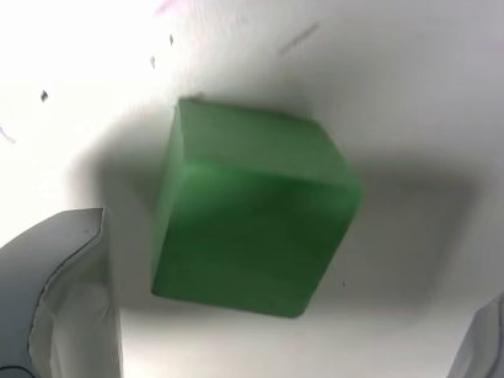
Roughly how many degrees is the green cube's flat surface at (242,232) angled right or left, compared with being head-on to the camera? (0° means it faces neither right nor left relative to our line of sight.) Right by 7 degrees
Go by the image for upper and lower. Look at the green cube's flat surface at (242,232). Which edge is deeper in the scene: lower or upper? Lower
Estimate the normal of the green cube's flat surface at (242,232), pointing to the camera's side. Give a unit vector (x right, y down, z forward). x=0.12, y=0.34, z=-0.93
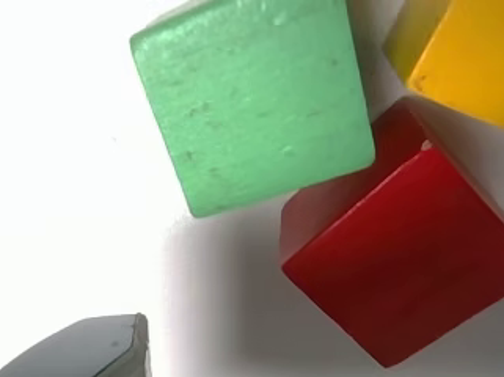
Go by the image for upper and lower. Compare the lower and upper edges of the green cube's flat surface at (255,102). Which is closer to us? Upper
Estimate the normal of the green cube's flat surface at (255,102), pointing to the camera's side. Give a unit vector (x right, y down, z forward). x=-0.02, y=0.37, z=-0.93
